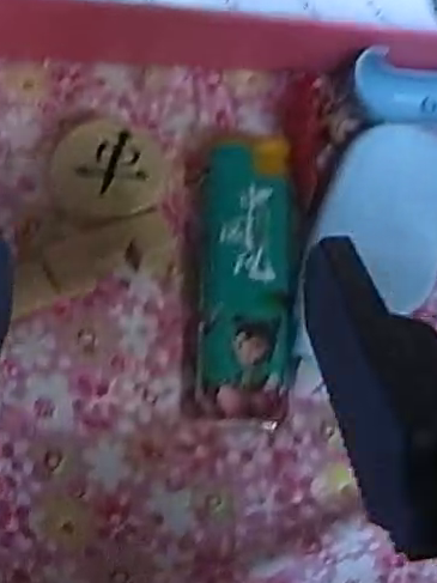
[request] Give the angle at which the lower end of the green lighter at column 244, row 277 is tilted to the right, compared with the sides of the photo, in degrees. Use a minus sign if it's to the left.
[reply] -2
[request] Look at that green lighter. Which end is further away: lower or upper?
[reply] Upper
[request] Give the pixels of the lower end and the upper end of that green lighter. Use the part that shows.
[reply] column 238, row 417 and column 248, row 135
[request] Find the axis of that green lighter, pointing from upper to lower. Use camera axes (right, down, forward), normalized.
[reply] (-0.04, 0.96, -0.29)
